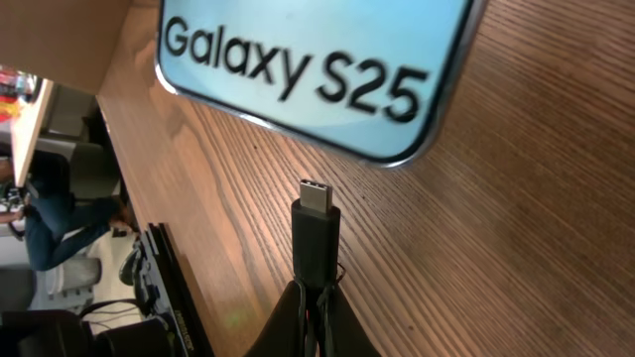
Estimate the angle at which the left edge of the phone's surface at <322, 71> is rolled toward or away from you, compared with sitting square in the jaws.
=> away by 31 degrees
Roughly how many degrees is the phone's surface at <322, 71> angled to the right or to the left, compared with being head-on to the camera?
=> left by 30 degrees
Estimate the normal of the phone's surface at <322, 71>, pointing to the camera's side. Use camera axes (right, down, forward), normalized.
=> [-0.51, 0.16, -0.84]
